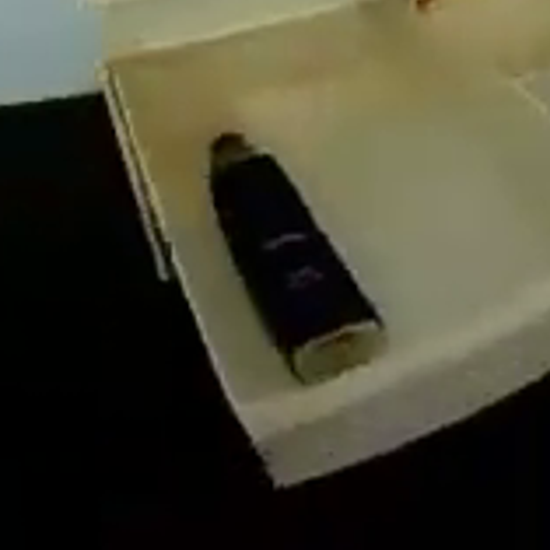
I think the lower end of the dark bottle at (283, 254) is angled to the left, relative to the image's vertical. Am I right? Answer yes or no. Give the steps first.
Ends: lower (350, 367); upper (221, 135)
Result: no
